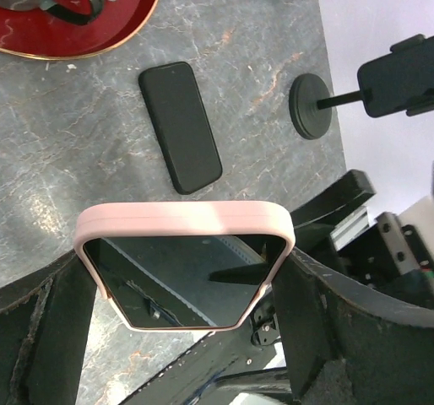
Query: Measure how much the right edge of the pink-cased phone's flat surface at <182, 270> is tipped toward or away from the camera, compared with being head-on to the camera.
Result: 0°
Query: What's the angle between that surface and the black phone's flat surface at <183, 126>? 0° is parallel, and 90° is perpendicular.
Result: 62°
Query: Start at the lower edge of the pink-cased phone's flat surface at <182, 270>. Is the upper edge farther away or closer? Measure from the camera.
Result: Closer
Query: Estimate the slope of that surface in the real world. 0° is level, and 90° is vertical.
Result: 62°
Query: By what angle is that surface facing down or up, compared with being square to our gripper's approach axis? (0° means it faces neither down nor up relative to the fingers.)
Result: Down by 5°
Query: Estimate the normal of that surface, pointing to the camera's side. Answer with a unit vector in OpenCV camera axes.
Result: [0.06, 0.82, -0.57]
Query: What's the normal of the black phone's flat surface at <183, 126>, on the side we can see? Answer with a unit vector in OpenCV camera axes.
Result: [0.68, 0.02, -0.74]
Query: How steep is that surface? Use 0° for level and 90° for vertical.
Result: 1°
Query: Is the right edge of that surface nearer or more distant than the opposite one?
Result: More distant
